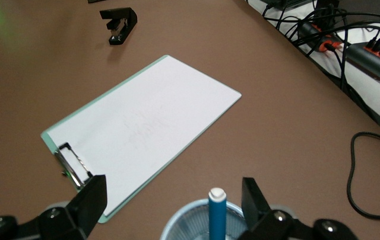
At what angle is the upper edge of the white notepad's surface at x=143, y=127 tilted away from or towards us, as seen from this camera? 39° away
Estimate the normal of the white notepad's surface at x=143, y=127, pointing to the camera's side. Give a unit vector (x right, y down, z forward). (-0.10, -0.63, -0.77)
